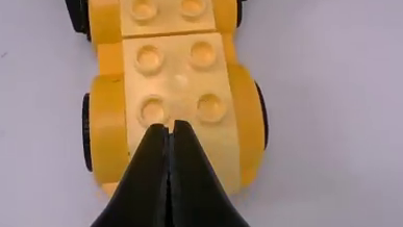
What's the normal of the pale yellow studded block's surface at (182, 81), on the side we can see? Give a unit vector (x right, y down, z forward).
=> [0.07, -0.21, -0.98]
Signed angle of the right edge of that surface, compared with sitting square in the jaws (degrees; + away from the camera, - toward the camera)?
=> 1
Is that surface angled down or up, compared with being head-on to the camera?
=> Up.
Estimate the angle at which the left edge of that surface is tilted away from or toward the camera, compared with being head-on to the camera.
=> 2° toward.
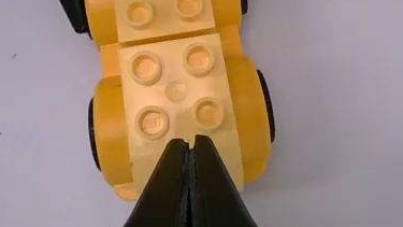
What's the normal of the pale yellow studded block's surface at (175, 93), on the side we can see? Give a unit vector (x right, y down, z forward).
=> [-0.04, -0.08, -1.00]
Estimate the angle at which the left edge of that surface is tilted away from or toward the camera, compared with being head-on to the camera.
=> 6° away.
